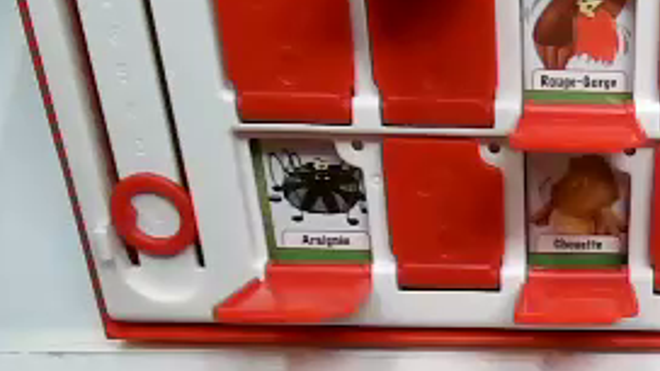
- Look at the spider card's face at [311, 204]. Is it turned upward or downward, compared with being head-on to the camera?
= down
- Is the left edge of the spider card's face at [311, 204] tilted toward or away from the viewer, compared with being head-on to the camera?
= away
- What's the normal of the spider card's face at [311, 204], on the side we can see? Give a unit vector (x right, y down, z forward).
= (-0.30, 0.30, -0.91)
